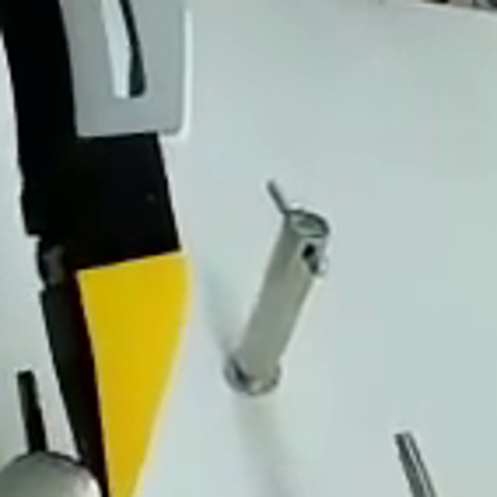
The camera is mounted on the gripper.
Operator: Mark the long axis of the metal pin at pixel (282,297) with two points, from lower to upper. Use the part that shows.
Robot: (243,393) and (317,199)
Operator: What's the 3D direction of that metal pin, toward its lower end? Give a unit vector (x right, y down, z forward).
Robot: [-0.24, 0.76, 0.60]
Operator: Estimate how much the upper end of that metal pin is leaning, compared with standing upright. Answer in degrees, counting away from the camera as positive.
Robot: 0
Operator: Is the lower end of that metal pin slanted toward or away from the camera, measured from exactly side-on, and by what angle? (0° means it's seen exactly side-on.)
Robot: 40° away from the camera
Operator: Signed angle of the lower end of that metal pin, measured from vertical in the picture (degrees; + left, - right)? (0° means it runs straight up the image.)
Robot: 21
